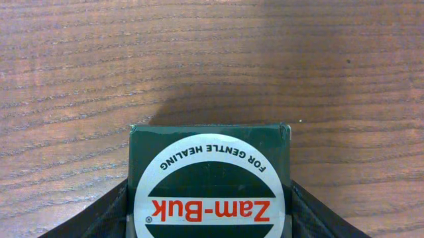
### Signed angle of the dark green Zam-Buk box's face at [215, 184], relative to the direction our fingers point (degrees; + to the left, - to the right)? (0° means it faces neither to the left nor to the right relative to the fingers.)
-2

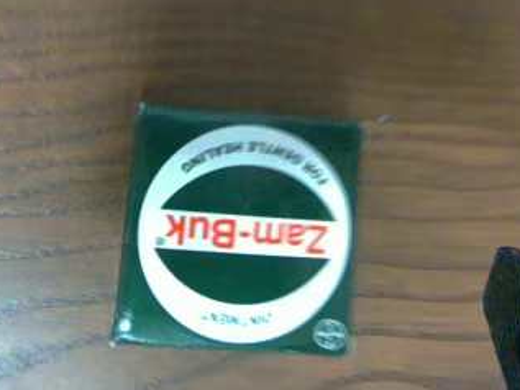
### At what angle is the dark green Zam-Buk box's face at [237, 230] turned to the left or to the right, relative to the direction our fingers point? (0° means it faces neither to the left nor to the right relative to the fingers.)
to the right by 9°

